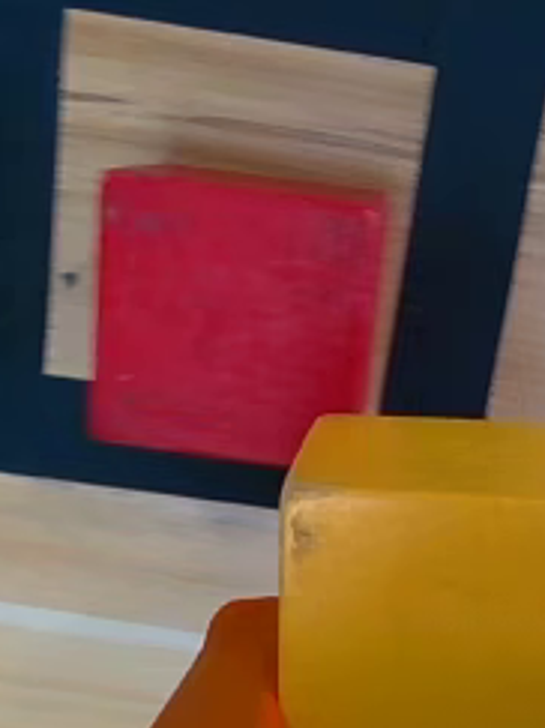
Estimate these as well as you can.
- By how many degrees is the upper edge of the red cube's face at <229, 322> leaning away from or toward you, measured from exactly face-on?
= Toward me by 15°
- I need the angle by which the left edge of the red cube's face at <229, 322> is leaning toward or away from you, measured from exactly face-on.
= Away from me by 9°
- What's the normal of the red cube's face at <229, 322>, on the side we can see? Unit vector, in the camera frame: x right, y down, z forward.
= (-0.11, 0.29, -0.95)
